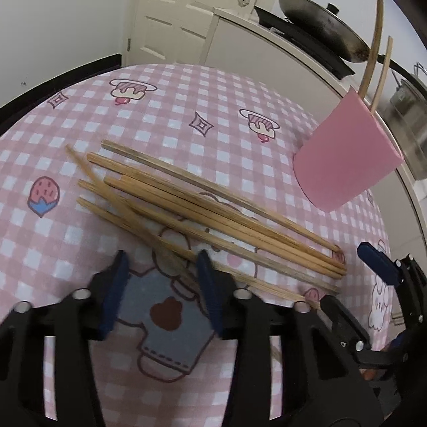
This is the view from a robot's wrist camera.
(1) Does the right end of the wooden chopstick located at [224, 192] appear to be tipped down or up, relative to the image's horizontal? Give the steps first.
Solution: Ends: right [339, 251]; left [101, 142]
Result: Down.
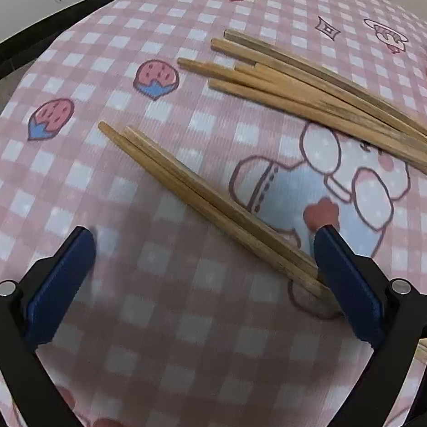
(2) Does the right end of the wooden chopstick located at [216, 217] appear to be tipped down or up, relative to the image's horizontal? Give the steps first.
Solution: Ends: right [337, 302]; left [99, 123]
Result: Down.
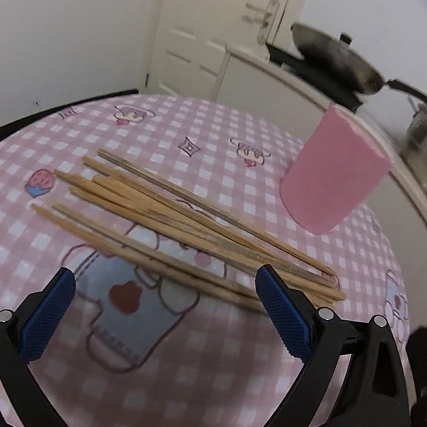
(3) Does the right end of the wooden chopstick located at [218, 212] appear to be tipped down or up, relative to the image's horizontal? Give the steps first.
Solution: Ends: right [335, 275]; left [97, 151]
Result: Down.
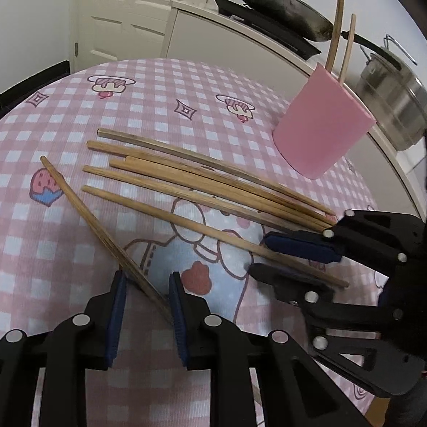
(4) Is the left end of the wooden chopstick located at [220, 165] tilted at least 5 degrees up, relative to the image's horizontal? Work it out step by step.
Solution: Ends: left [97, 131]; right [335, 215]
Result: Yep.
